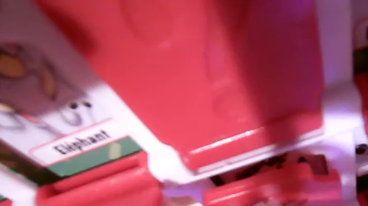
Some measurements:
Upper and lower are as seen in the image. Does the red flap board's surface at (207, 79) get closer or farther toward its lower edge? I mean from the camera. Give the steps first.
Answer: Normal (right, down, forward): [-0.02, 0.61, -0.79]
Result: Farther.
